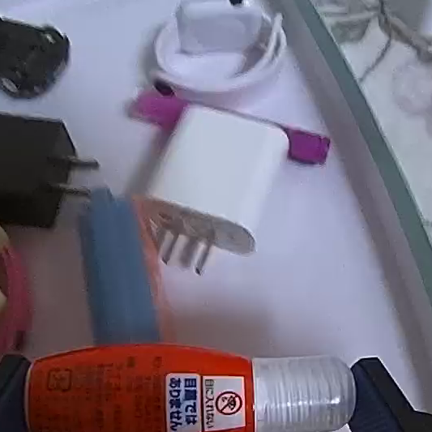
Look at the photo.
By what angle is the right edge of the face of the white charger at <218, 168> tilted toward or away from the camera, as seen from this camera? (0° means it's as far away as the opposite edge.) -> Toward by 1°
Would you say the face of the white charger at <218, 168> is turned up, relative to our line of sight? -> Yes
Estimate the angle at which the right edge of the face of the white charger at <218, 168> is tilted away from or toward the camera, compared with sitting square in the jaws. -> Toward by 4°
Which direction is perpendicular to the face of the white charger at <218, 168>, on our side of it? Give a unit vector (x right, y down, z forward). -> x=-0.02, y=-0.42, z=-0.91
